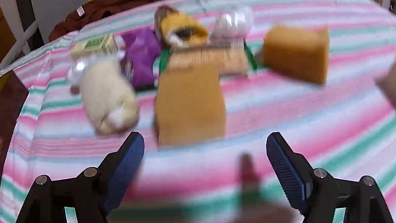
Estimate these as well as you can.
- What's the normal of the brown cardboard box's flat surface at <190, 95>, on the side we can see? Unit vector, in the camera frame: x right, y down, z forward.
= x=-0.10, y=-0.60, z=-0.79
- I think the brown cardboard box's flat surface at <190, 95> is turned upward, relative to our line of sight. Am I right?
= yes
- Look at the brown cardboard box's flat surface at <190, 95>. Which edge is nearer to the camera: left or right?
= right
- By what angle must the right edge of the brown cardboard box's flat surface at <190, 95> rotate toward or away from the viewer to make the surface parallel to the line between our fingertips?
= turn it away from the viewer by 4°
